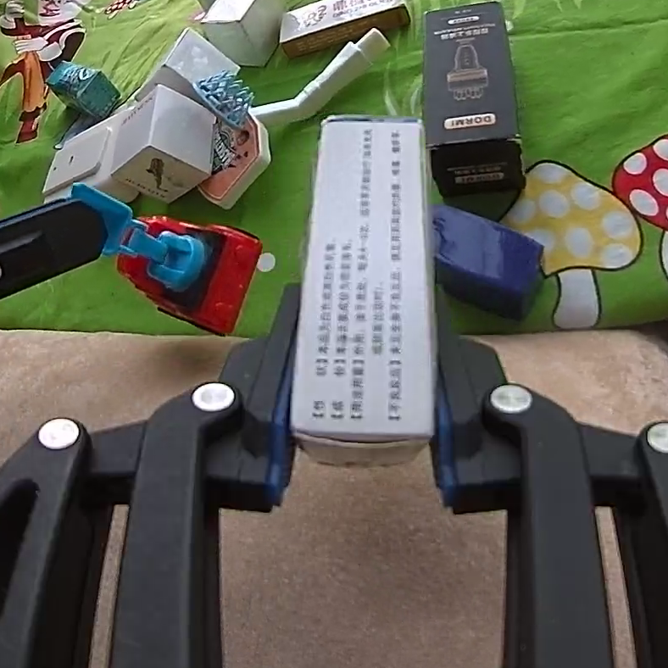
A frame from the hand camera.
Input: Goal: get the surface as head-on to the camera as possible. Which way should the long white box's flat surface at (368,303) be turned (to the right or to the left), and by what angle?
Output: turn it right by 1°
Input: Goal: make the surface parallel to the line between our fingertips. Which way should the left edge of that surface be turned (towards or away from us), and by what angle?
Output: turn it towards us by 1°
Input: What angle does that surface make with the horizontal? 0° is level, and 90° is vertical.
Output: 17°
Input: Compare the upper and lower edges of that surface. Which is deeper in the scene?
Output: upper
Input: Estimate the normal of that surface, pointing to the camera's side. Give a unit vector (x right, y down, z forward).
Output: [-0.07, -0.38, -0.92]
